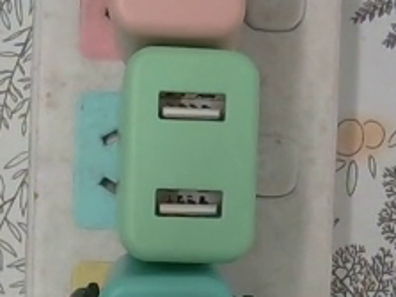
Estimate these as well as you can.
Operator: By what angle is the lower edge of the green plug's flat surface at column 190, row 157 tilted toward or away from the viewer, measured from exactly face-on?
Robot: Toward by 4 deg
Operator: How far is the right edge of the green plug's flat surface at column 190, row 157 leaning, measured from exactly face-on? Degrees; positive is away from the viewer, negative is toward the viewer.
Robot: 4
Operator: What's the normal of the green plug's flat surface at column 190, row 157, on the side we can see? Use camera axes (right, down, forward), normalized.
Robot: (0.09, -0.08, -0.99)
